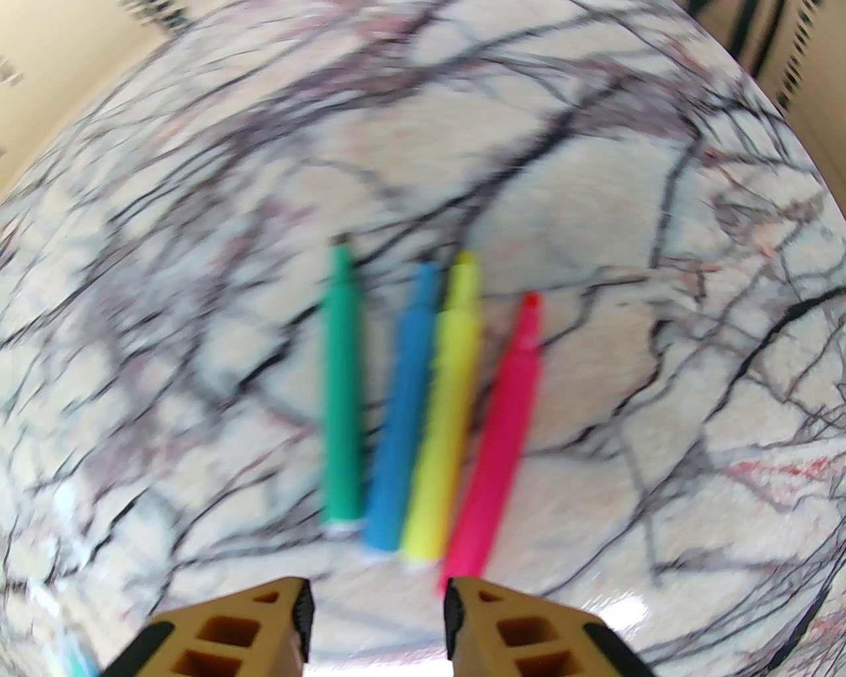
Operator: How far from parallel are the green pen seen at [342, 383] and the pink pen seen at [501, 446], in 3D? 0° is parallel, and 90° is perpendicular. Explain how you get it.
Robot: Ends: upper [343, 233]; lower [345, 532]
Axis, lower to upper (right, down, forward): [-0.04, -0.97, 0.24]
Other ends: upper [536, 292]; lower [454, 595]
Other axis, lower to upper: [0.25, -0.95, 0.17]
Result: 17°
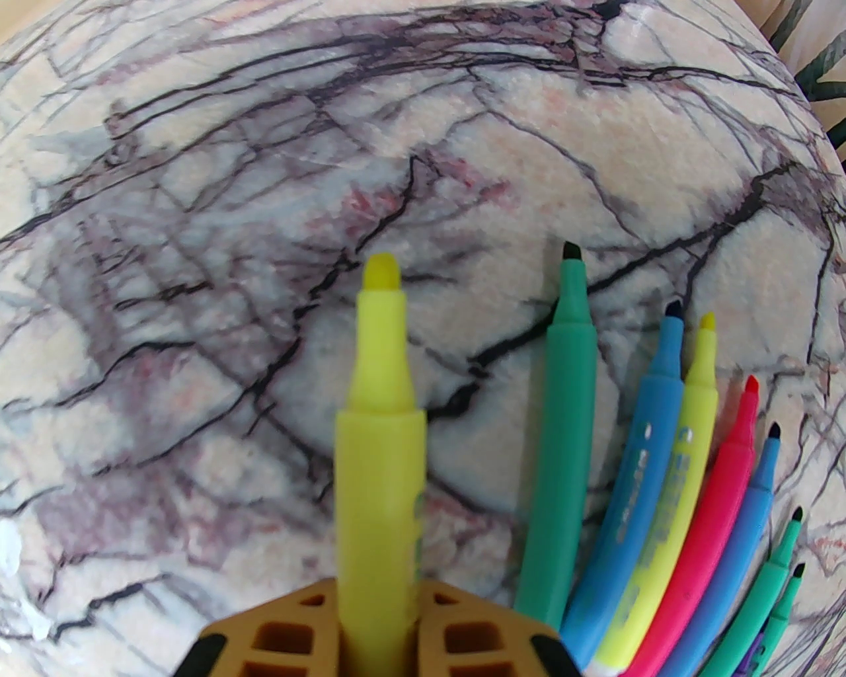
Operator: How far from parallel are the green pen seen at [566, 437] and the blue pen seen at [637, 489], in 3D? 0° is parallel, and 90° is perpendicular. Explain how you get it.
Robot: Ends: upper [572, 242]; lower [533, 627]
Axis, lower to upper (right, down, forward): [0.09, -0.98, 0.16]
Other ends: upper [674, 300]; lower [564, 665]
Other axis, lower to upper: [0.29, -0.94, 0.19]
Result: 12°
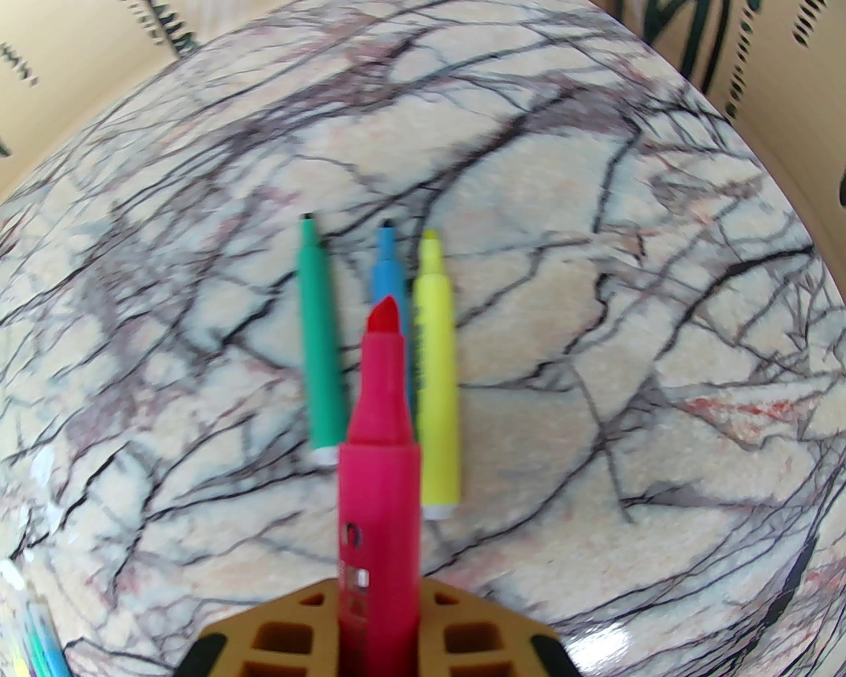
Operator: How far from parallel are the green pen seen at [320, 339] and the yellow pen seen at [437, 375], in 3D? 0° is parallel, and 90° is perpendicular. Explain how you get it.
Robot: Ends: upper [310, 213]; lower [332, 465]
Axis, lower to upper (right, down, forward): [-0.16, -0.93, 0.34]
Other ends: upper [428, 229]; lower [441, 519]
Other axis, lower to upper: [-0.04, -0.94, 0.35]
Result: 7°
